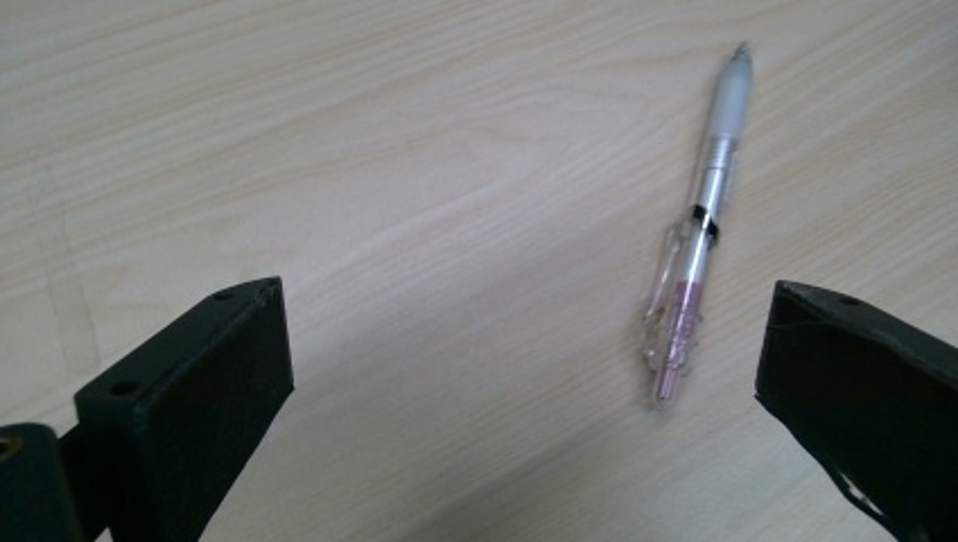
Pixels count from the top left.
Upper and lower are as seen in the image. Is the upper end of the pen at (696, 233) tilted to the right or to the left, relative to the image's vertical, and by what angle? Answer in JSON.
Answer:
{"direction": "right", "degrees": 15}
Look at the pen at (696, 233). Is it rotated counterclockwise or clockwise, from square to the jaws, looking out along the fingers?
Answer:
CW
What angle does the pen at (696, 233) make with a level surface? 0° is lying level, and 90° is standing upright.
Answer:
1°
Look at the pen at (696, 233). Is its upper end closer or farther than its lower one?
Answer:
farther
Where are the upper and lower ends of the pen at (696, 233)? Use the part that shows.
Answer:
(746, 44) and (650, 402)
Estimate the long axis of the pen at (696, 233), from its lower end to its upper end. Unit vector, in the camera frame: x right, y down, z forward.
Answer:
[0.38, -0.85, 0.36]
